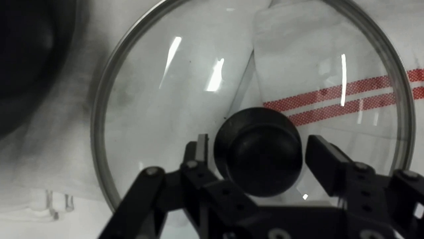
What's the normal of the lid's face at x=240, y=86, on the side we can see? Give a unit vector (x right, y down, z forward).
(0.01, 0.15, -0.99)
